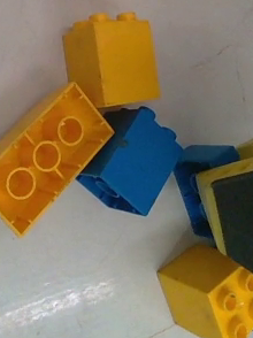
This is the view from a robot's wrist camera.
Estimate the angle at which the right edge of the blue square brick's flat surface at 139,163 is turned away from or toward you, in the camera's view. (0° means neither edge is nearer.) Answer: away from me by 36 degrees
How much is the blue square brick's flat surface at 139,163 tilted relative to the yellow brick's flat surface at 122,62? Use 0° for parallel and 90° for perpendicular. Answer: 1 degree
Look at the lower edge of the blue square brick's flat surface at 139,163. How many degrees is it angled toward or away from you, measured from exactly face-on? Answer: away from me by 3 degrees
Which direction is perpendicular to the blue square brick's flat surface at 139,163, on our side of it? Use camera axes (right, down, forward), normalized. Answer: x=0.56, y=0.05, z=-0.82
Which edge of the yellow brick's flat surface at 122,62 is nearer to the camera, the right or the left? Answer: the left edge
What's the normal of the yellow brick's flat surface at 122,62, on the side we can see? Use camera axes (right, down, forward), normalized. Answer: x=0.55, y=0.04, z=-0.83
